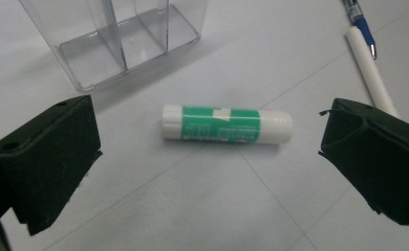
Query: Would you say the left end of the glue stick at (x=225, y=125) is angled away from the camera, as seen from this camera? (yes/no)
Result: No.
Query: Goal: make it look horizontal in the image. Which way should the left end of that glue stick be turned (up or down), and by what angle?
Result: Turn it 3° down.
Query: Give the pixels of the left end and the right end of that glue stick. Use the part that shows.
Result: (x=162, y=122) and (x=292, y=129)
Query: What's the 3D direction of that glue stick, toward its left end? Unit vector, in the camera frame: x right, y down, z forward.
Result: x=-0.99, y=-0.05, z=-0.14
